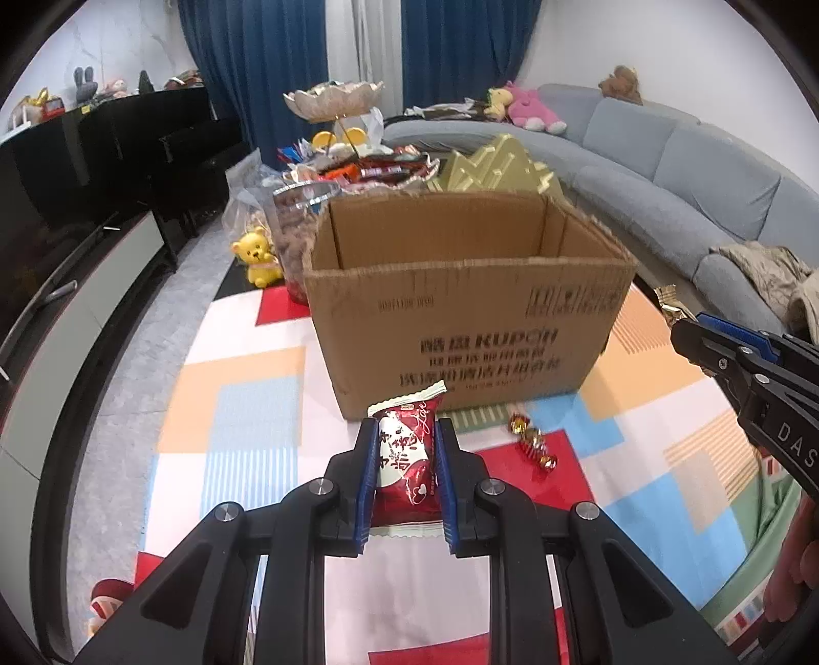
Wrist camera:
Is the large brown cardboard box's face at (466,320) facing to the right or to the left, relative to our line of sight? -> right
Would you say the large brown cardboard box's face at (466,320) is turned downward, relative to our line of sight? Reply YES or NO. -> YES
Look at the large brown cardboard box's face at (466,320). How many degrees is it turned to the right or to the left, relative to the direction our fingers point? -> 6° right
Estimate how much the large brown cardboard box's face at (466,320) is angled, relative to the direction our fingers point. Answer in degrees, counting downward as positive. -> 30
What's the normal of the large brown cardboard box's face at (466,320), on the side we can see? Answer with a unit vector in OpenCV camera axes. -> (0.10, 0.68, -0.73)
